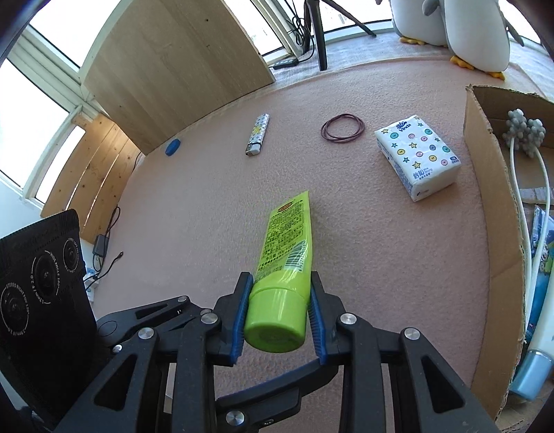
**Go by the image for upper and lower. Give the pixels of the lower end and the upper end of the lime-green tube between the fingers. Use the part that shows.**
272,352 and 295,189

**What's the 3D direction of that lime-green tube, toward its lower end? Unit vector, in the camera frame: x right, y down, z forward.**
(-0.12, 0.43, -0.89)

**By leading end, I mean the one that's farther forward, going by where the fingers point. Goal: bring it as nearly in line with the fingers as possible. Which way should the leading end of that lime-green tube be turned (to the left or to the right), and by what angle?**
turn it left by 7°

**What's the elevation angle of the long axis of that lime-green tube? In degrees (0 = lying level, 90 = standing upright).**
34°

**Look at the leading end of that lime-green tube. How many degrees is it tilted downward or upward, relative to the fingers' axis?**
up by 13°

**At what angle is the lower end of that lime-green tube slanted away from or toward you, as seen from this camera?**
toward by 60°

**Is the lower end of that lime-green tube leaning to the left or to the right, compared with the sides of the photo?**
left

